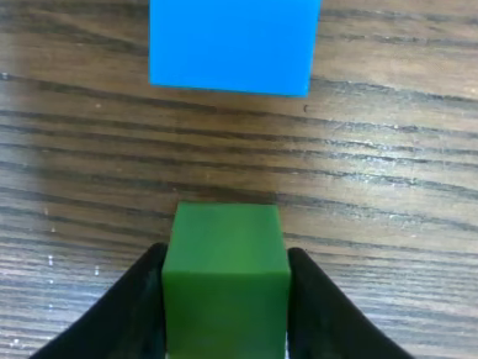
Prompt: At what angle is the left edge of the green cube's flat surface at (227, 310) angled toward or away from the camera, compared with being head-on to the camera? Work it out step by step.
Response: Normal (right, down, forward): [0.03, 0.37, -0.93]
Result: 0 deg

